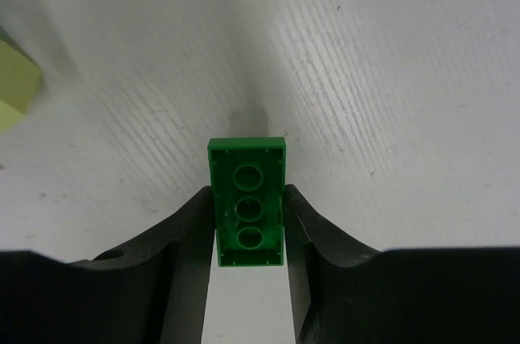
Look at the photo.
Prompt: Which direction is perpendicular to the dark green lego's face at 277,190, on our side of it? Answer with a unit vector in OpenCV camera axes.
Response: (0.02, 0.44, -0.90)

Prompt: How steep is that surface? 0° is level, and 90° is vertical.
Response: 1°

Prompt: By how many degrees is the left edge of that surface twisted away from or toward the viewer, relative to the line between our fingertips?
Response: toward the viewer by 1°

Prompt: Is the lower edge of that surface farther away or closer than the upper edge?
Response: farther away

